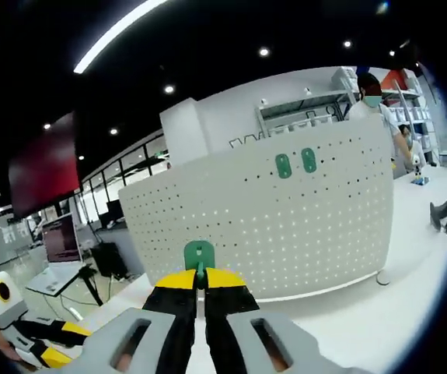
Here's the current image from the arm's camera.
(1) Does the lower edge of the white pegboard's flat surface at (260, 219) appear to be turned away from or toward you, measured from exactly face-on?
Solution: Away
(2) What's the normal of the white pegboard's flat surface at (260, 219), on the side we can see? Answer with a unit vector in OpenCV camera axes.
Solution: [-0.28, 0.15, -0.95]
